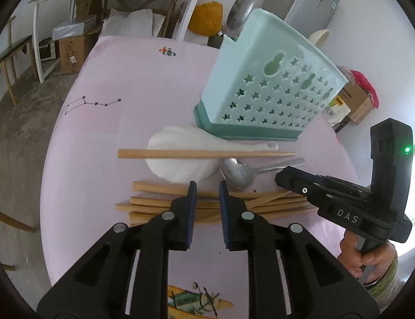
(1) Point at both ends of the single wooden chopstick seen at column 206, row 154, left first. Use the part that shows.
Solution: column 117, row 153 and column 296, row 153
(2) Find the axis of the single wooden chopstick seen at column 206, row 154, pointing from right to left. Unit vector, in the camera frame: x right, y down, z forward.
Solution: x=-0.90, y=0.02, z=-0.43
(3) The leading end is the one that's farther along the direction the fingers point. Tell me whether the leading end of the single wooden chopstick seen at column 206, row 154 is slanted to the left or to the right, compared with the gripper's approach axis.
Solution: to the right
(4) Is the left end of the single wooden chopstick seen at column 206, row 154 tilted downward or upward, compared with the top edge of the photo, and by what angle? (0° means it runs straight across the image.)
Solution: 0°
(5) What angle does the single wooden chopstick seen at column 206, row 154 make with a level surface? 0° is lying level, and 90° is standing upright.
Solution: 2°
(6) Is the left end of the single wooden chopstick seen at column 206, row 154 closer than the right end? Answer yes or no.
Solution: yes
